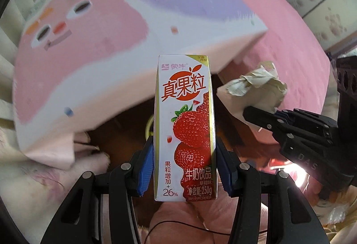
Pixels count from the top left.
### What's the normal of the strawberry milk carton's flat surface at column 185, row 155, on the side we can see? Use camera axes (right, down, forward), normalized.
[0.01, -0.21, -0.98]

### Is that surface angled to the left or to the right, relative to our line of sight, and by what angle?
3° to the right

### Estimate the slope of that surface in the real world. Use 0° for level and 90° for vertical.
13°

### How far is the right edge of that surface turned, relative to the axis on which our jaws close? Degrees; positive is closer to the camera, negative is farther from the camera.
-2

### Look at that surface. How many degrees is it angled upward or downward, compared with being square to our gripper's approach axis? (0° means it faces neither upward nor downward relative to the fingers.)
34° upward

